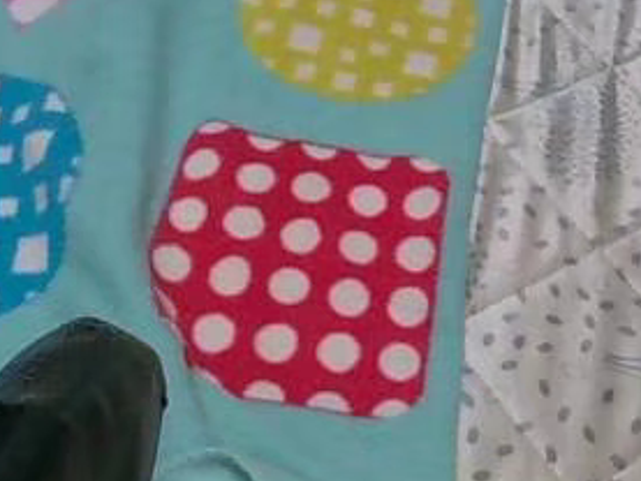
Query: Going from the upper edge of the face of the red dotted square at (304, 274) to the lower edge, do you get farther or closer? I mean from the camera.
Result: closer
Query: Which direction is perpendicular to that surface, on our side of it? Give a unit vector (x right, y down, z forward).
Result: x=0.09, y=-0.55, z=-0.83
